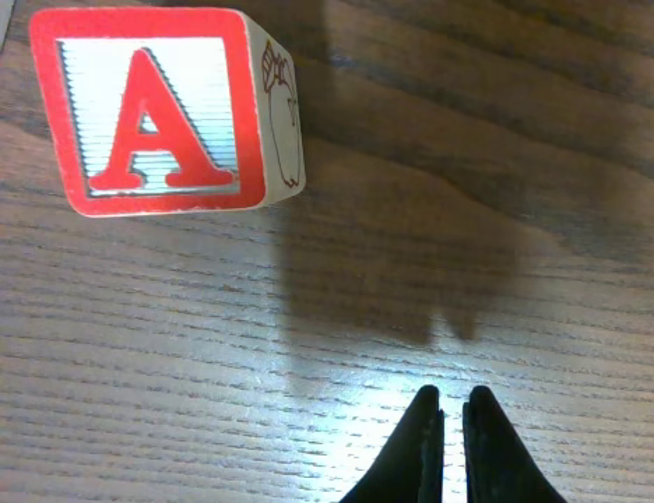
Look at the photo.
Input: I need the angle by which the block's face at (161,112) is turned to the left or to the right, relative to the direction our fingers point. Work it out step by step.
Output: Normal (right, down, forward): (-0.16, 0.20, -0.97)
Fingers: (0.24, -0.44, 0.87)
Result: Right by 6°.
